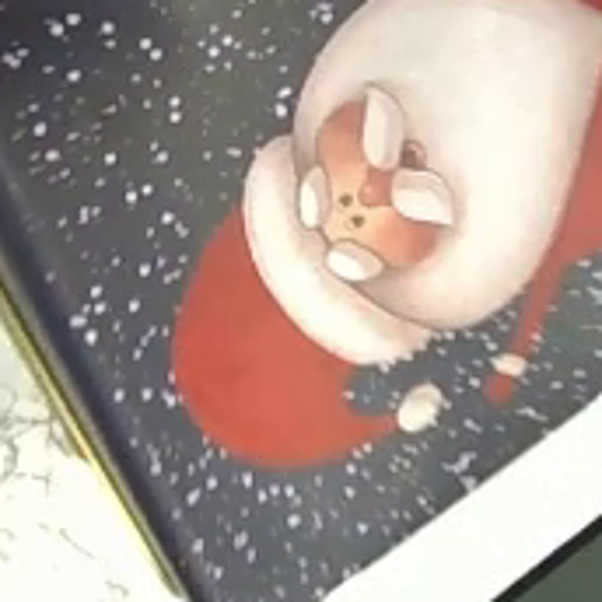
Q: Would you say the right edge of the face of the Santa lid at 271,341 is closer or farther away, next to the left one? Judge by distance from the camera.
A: Farther away
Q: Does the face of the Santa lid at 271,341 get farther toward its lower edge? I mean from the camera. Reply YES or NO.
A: YES
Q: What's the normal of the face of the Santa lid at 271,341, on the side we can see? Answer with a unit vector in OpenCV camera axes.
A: [0.49, 0.44, -0.75]
